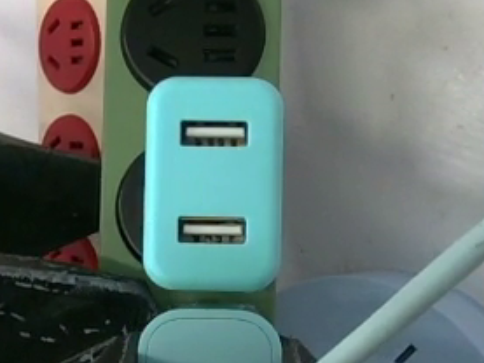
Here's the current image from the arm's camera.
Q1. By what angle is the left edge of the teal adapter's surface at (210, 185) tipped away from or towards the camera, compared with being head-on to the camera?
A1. away by 4 degrees

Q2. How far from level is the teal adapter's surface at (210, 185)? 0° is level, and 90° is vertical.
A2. 39 degrees

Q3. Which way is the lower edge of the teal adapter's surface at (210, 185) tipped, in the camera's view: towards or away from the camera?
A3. towards

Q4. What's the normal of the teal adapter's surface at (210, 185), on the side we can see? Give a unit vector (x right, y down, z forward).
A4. x=-0.03, y=-0.15, z=-0.99

